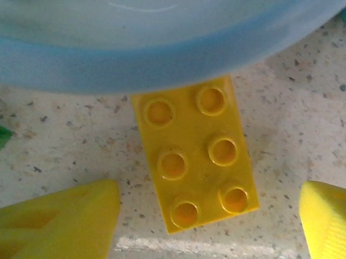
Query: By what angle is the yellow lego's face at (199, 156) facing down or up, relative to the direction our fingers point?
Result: Up by 24 degrees
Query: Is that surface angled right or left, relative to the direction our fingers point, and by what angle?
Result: Right by 6 degrees
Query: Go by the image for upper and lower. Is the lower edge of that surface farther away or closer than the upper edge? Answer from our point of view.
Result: Farther away
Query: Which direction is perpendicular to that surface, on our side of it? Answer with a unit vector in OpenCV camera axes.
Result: [-0.05, 0.18, -0.98]
